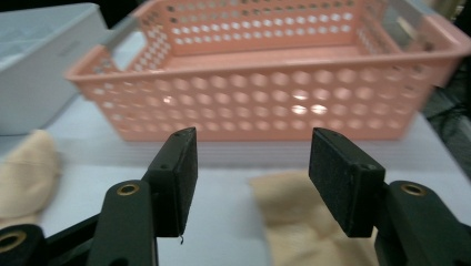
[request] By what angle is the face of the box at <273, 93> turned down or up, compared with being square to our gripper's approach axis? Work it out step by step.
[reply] Normal (right, down, forward): x=-0.11, y=0.75, z=-0.65
Fingers: x=-0.01, y=-0.31, z=0.95
Result: Down by 31 degrees.
